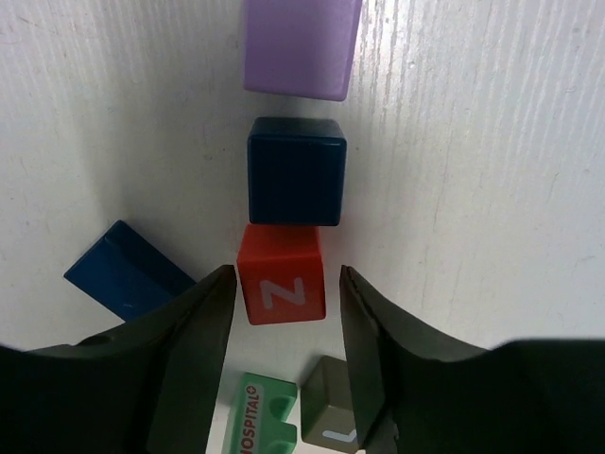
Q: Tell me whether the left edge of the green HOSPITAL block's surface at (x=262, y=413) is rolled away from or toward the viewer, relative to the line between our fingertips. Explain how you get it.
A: Normal (right, down, forward): (0.33, -0.85, -0.41)
Line between the fingertips: (1.00, 0.01, 0.00)
Result: Toward.
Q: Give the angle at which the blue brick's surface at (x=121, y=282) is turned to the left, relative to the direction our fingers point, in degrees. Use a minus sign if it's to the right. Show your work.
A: Normal (right, down, forward): (0.03, 0.38, -0.93)
Fingers: (0.01, -0.77, 0.64)
Result: -2
